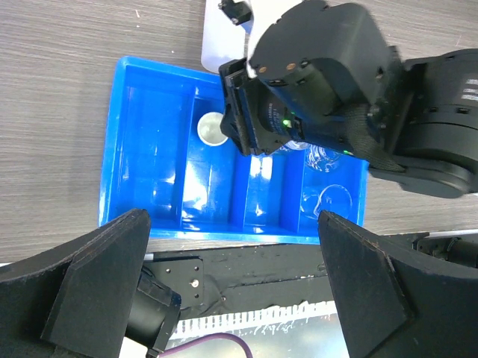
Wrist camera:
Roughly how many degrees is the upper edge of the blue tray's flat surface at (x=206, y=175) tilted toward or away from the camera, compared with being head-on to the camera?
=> 0°.
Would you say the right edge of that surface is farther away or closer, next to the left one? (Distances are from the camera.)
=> Farther away.
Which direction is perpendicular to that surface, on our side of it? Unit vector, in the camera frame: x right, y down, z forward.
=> x=0.30, y=0.02, z=-0.95
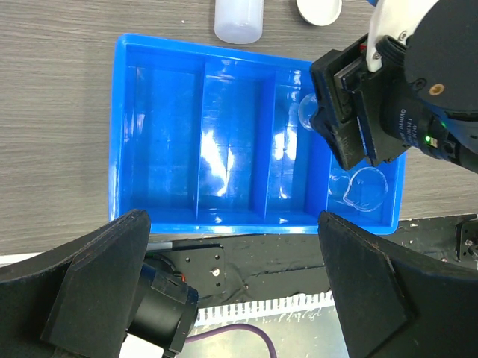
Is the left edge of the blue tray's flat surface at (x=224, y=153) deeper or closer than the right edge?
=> Closer.
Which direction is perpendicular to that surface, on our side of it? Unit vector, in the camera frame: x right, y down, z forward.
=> x=0.21, y=0.11, z=-0.97
